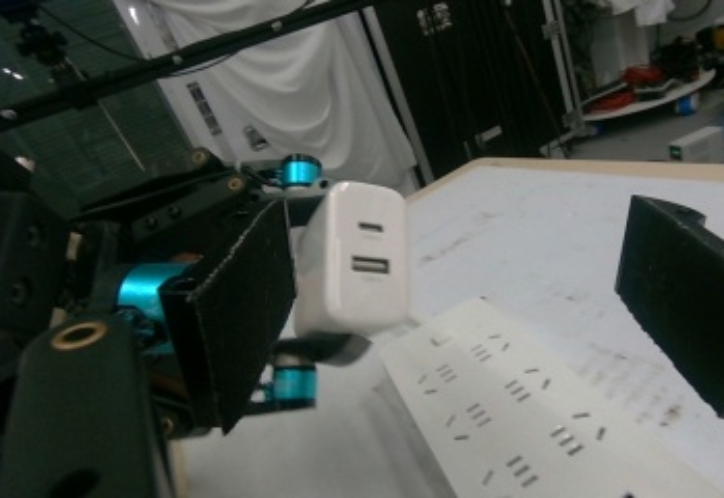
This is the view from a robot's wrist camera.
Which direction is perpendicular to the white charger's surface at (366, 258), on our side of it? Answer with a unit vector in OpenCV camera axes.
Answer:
(0.26, -0.36, -0.90)
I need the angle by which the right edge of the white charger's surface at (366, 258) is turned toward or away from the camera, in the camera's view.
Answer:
Away by 17 degrees
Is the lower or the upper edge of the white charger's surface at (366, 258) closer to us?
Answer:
Lower
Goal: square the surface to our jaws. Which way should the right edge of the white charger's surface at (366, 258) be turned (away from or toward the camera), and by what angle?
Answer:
Turn it toward the camera by 21 degrees
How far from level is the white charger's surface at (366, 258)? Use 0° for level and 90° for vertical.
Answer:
58 degrees
